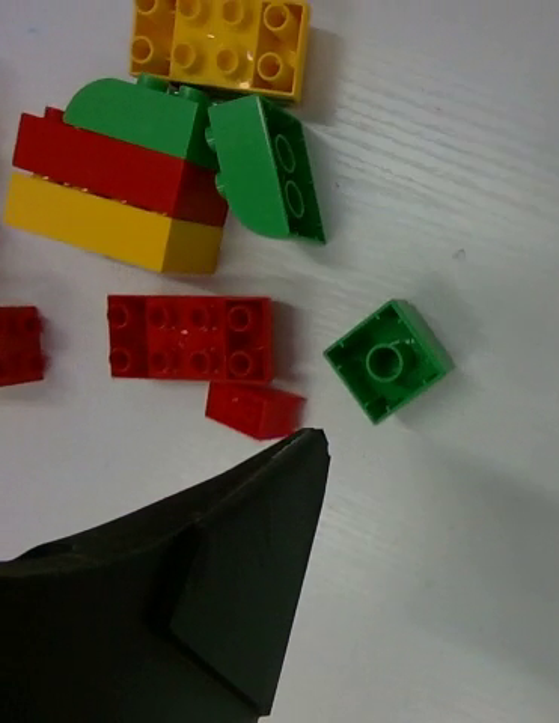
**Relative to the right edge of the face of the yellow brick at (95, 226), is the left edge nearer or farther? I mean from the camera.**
Farther.

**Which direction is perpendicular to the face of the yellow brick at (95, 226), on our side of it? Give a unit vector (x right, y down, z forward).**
(-0.44, 0.10, -0.89)

